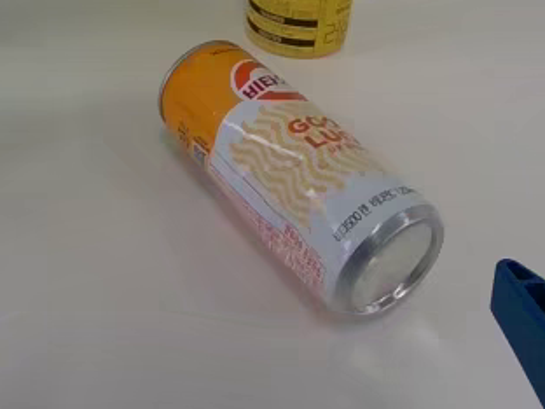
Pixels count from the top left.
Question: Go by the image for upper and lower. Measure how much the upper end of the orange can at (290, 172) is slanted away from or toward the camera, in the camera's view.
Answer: away by 36°

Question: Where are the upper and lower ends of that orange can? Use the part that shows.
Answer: (179, 59) and (408, 292)

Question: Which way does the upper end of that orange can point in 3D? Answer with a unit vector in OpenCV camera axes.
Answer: x=-0.57, y=-0.62, z=0.54

